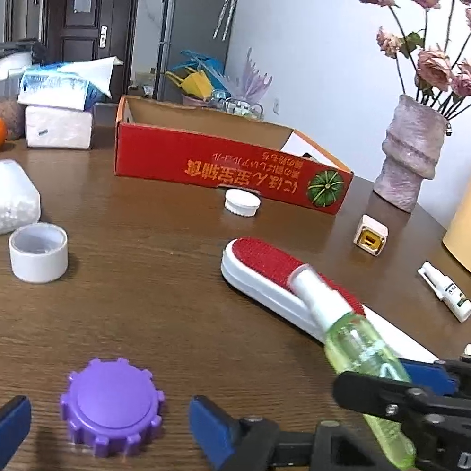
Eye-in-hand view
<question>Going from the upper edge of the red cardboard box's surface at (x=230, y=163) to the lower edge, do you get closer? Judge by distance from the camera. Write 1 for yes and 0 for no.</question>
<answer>0</answer>
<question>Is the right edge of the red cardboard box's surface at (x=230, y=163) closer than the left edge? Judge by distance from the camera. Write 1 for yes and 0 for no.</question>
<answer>0</answer>
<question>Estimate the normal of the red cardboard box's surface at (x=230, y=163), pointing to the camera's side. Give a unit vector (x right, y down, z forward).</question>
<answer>(0.21, 0.56, -0.80)</answer>
